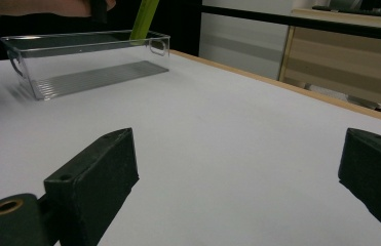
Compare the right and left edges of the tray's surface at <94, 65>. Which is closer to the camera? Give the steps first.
Normal (right, down, forward): (0.71, 0.40, -0.57)
Result: left
